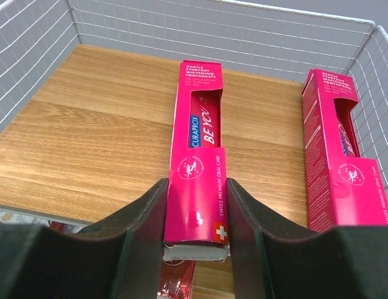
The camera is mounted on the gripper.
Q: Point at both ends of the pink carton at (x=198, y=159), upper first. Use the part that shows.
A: (x=197, y=60) and (x=199, y=260)
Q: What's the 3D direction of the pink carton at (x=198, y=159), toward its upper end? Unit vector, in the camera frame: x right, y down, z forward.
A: [0.00, -0.71, 0.70]
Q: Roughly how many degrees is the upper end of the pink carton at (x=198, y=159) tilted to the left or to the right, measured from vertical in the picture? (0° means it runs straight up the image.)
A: 1° left.
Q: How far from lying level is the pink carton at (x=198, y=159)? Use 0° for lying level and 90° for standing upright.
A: 8°.
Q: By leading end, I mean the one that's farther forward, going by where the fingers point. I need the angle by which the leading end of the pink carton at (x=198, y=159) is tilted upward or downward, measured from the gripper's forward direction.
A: 4° down.
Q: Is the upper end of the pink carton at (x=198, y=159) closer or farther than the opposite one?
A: Farther.
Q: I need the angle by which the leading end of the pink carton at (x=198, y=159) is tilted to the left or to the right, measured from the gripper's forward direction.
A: 1° left.
